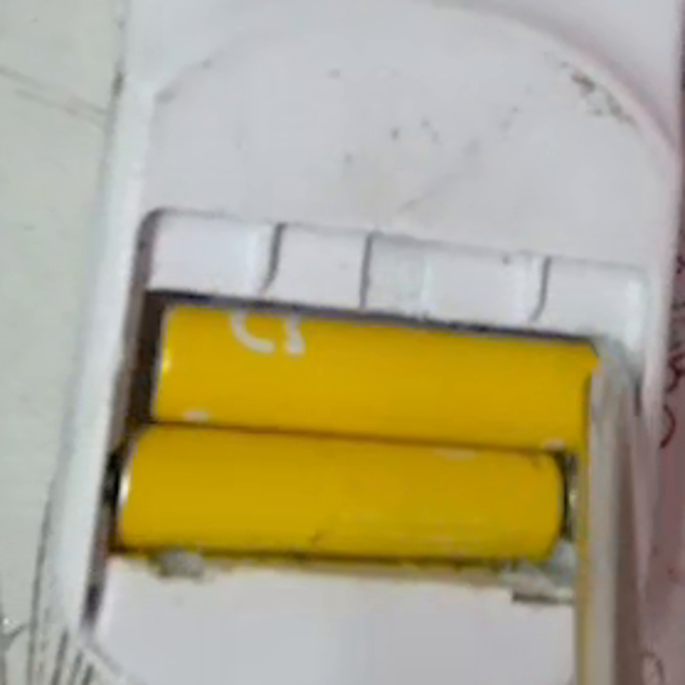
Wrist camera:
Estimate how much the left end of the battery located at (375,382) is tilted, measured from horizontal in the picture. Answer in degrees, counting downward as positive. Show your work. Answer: Ends: left (151,360); right (592,403)
Result: -6
